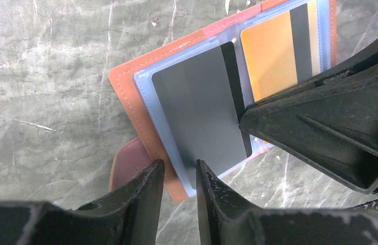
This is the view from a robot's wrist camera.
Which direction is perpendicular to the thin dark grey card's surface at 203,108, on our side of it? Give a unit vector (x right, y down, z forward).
x=0.38, y=0.29, z=-0.88
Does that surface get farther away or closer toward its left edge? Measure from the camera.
Closer.
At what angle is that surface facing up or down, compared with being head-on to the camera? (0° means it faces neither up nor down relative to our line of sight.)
Down by 16 degrees.
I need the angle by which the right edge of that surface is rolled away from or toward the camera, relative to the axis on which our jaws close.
Away by 24 degrees.
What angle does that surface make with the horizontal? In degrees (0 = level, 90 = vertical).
1 degree.
